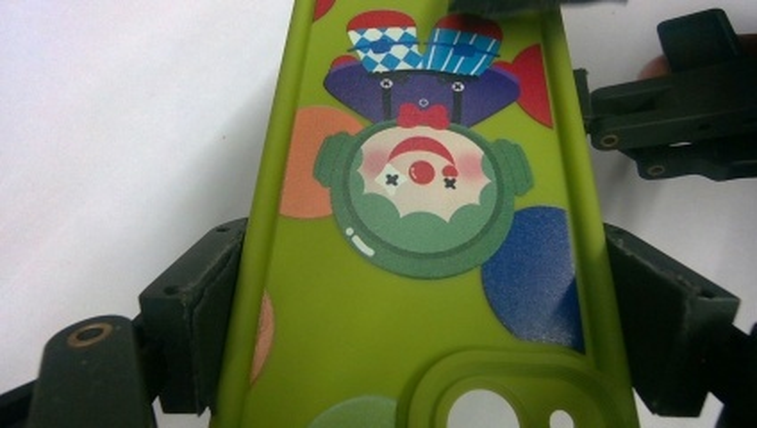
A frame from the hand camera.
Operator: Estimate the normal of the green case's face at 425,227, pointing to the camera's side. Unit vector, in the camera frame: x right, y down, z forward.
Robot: [-0.03, -0.34, -0.94]
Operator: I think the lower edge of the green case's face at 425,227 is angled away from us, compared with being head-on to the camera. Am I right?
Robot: No
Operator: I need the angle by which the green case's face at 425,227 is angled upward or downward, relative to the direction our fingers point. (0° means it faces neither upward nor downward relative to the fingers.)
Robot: Upward by 37 degrees
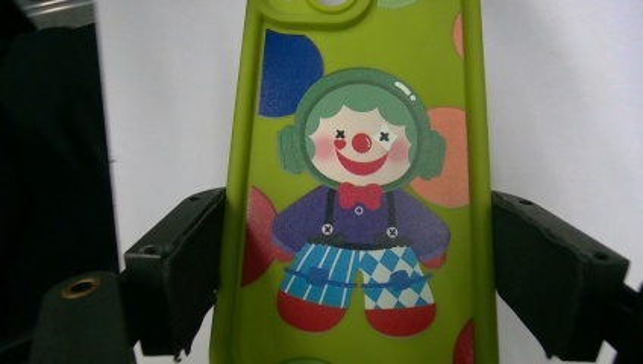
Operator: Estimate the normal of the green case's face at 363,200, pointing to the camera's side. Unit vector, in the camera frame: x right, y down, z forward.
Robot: [-0.01, -0.19, -0.98]
